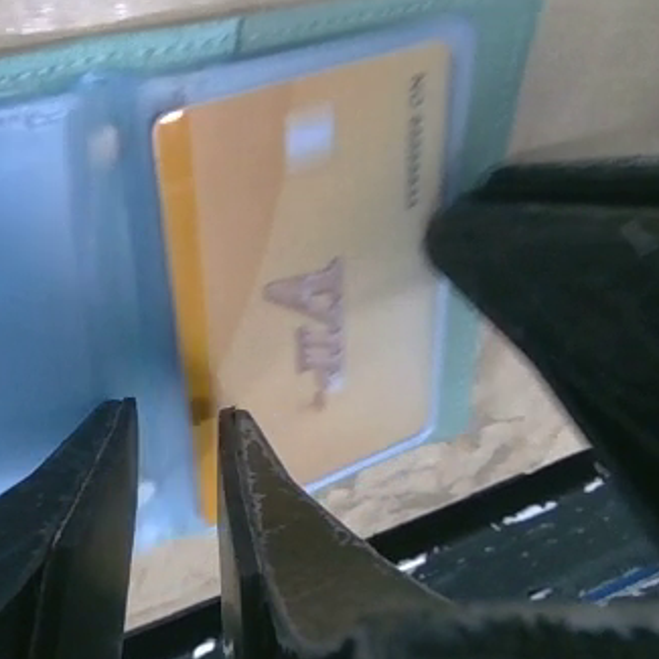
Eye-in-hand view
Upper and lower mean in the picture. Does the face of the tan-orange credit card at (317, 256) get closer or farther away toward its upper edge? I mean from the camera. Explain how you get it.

Normal (right, down, forward): (0.53, 0.52, -0.67)
Result: Closer

